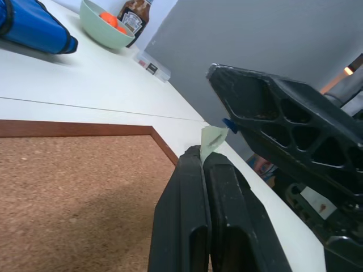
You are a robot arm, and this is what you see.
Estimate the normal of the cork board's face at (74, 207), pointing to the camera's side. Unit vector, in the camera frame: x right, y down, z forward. x=0.62, y=-0.70, z=-0.34
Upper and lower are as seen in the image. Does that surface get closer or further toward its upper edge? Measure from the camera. further
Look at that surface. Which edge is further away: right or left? the right edge
